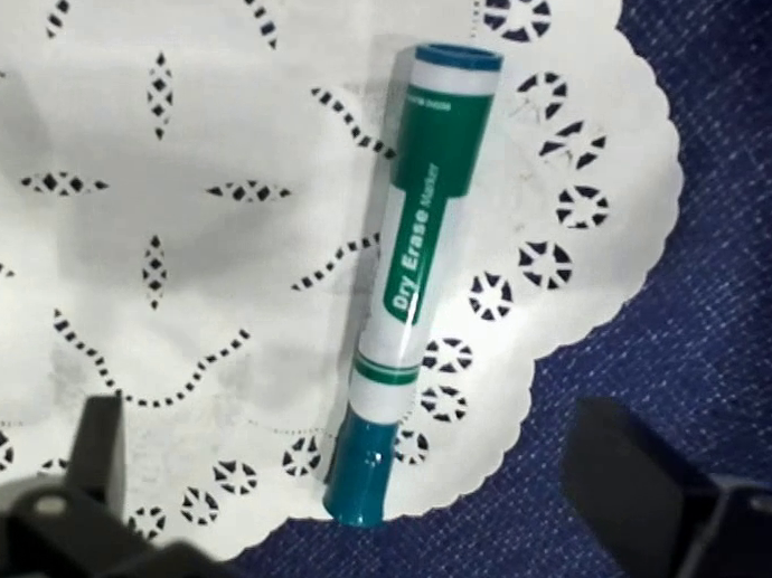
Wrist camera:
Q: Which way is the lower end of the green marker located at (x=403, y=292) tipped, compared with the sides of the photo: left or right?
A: Left
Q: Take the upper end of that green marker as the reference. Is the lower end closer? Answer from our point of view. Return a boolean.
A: False
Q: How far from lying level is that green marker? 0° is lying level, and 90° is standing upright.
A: 2 deg
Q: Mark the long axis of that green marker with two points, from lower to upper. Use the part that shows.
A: (x=349, y=524) and (x=461, y=46)
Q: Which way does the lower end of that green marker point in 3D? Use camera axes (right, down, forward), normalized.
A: (-0.19, 0.92, 0.35)
